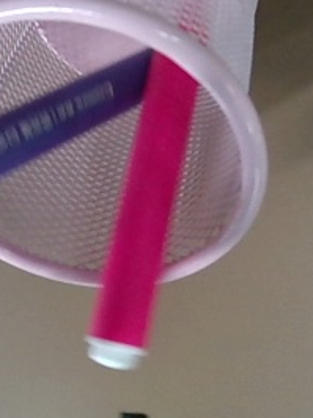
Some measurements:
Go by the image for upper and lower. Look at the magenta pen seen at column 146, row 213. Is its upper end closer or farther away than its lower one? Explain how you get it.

Ends: upper column 180, row 57; lower column 112, row 366
Axis, lower to upper (right, down, forward): [0.21, -0.96, 0.17]
Result: farther away

